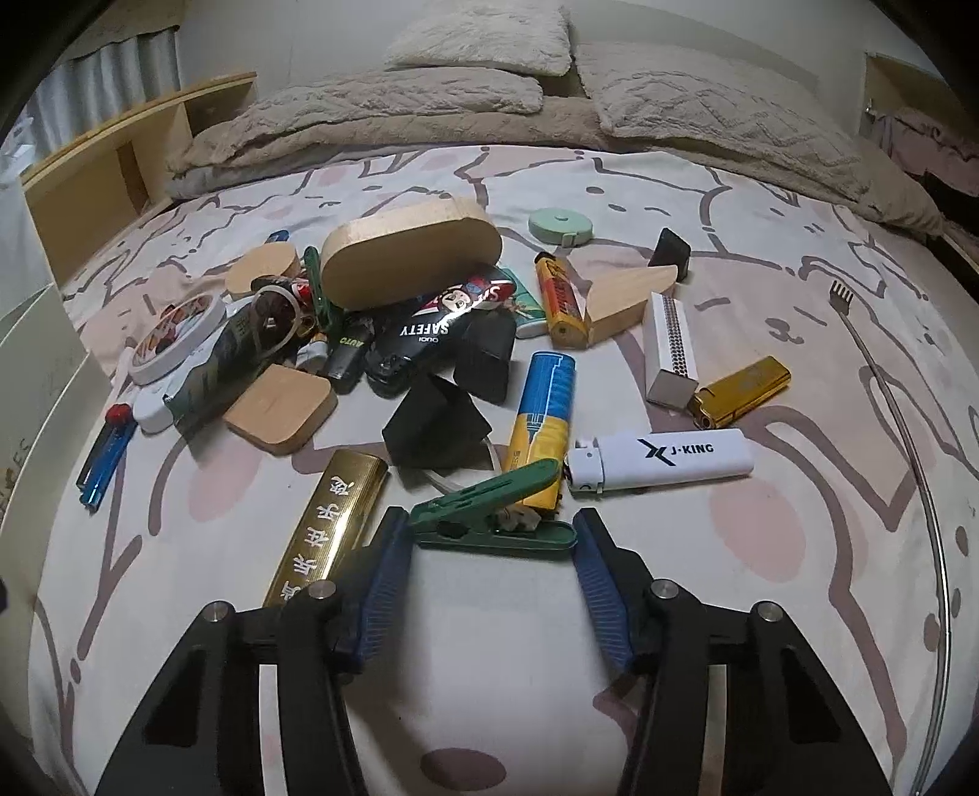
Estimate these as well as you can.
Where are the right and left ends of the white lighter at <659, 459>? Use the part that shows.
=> <752, 450> and <565, 466>
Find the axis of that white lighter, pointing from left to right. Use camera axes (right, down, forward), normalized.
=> [1.00, -0.05, -0.01]
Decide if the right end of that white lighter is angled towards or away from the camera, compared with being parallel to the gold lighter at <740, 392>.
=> Towards
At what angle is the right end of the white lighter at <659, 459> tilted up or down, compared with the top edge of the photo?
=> Up by 5°
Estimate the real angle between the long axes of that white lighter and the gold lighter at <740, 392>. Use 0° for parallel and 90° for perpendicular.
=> 23°
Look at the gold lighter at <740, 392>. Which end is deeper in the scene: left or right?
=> Right
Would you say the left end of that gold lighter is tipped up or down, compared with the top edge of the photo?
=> Down
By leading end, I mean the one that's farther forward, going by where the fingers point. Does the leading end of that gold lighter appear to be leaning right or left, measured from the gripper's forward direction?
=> Right
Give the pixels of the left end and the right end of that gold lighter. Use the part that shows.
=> <692, 419> and <786, 365>
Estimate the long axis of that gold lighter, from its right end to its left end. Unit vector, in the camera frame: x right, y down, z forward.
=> [-0.91, 0.33, -0.25]
